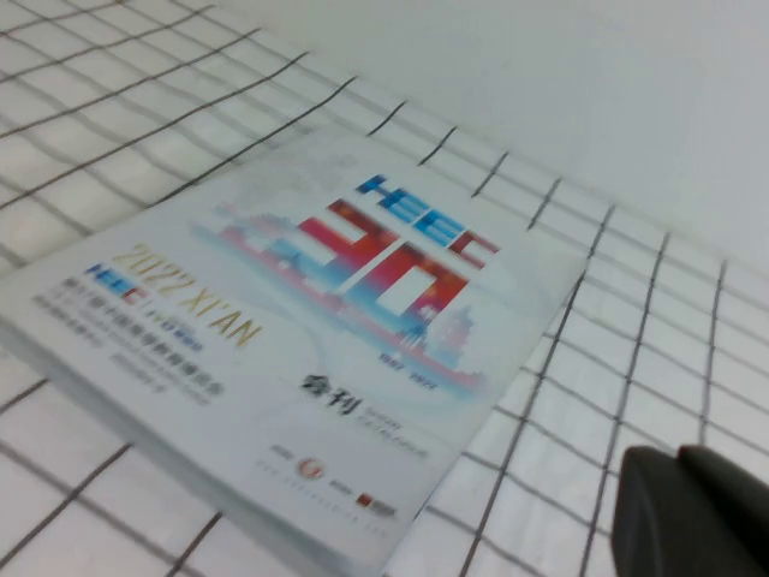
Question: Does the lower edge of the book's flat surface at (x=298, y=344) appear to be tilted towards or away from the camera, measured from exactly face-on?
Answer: towards

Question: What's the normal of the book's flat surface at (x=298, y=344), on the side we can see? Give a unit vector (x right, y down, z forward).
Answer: (0.30, -0.75, -0.59)

